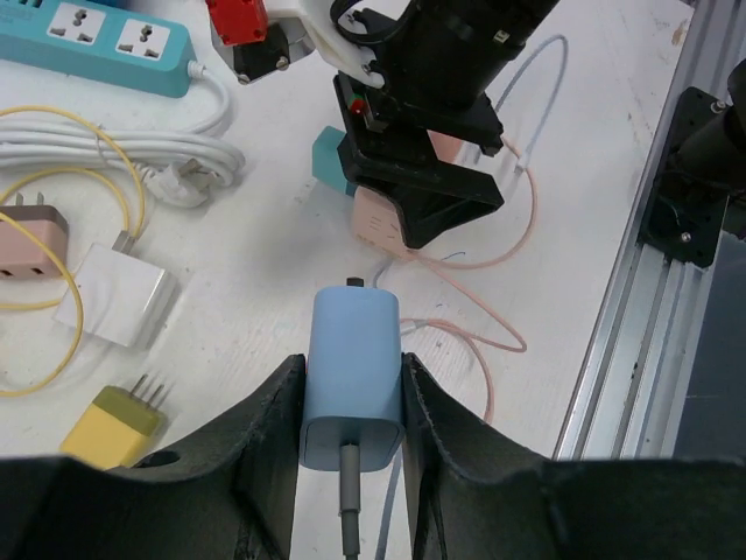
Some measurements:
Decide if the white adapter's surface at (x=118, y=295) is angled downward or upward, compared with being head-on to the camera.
Up

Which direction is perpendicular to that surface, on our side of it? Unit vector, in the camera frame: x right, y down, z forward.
x=0.21, y=-0.28, z=-0.94

